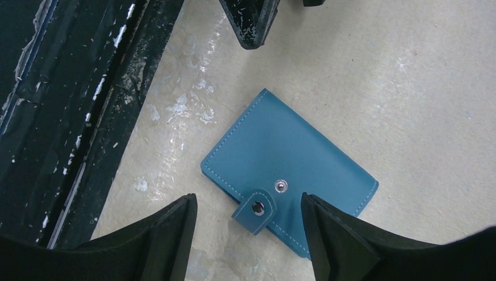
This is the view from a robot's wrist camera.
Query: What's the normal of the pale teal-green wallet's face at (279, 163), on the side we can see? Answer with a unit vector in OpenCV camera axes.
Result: x=0.01, y=-0.10, z=-0.99
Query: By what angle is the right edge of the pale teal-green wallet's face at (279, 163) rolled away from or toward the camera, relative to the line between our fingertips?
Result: 1° away
